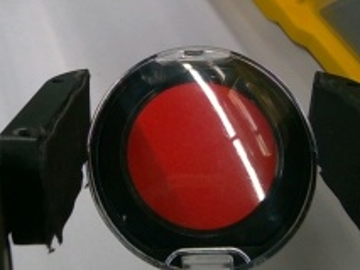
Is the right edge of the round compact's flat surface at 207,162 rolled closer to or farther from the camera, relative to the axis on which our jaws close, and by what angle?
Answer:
5 degrees closer
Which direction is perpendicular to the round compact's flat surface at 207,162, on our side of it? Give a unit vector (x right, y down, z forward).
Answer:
x=-0.03, y=-0.12, z=-0.99
